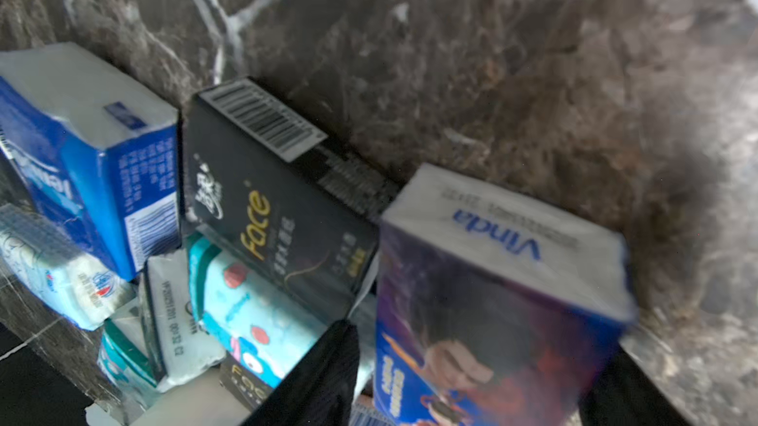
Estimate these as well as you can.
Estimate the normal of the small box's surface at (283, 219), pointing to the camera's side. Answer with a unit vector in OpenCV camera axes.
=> (-0.50, 0.53, -0.69)
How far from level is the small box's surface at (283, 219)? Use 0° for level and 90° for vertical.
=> 5 degrees
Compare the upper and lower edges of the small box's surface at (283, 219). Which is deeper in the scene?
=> the lower edge
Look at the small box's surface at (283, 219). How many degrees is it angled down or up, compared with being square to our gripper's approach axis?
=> up by 4 degrees
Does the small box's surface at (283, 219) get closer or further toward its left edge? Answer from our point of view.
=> further
